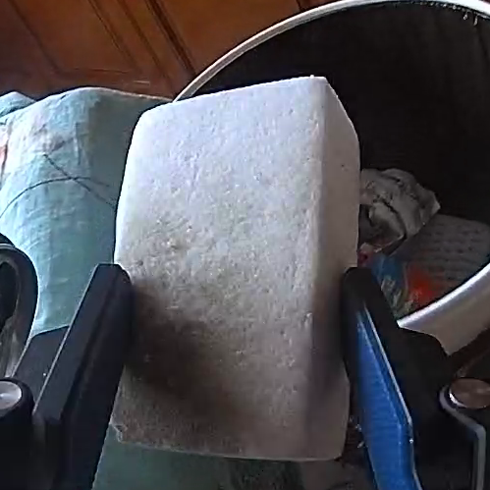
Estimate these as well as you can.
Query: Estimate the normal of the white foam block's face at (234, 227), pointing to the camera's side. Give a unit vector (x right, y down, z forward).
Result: x=-0.41, y=-0.26, z=-0.88
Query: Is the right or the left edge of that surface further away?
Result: the left edge
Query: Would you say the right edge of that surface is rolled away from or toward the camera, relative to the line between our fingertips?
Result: toward the camera
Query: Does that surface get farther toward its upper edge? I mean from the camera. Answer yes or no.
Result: yes
